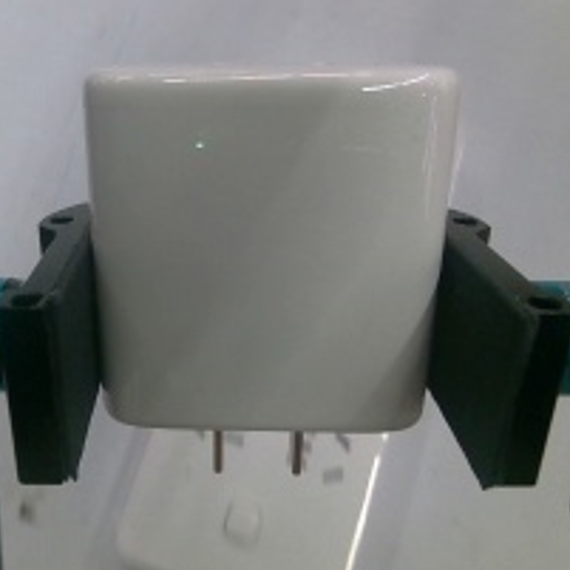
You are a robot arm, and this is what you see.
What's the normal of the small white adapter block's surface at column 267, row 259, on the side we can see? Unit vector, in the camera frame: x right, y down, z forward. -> (0.08, 0.37, -0.93)
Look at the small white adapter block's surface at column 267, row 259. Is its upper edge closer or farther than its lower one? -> Closer
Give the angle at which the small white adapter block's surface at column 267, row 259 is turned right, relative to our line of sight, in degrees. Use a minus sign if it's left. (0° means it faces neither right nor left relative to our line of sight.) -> 3
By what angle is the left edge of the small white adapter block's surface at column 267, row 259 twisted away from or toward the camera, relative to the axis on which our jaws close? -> 3 deg away
